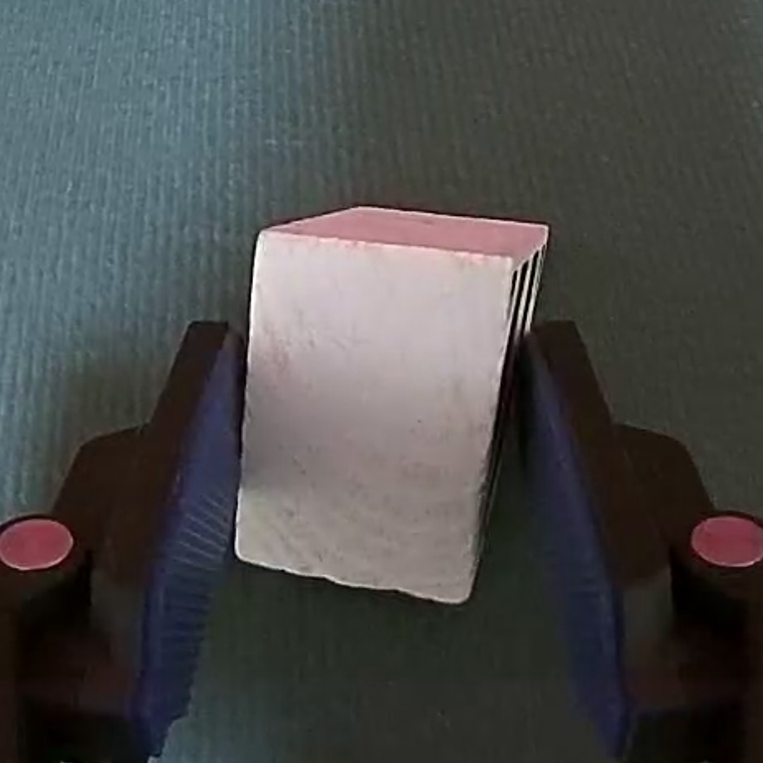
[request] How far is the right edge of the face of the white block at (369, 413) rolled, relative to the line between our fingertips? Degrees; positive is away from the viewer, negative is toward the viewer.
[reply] -15
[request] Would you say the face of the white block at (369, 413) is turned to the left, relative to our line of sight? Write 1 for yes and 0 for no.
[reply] 1
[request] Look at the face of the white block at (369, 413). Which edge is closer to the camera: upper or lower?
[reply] Upper.
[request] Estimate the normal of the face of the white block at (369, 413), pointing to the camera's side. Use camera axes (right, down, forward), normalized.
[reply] x=-0.25, y=0.22, z=-0.94
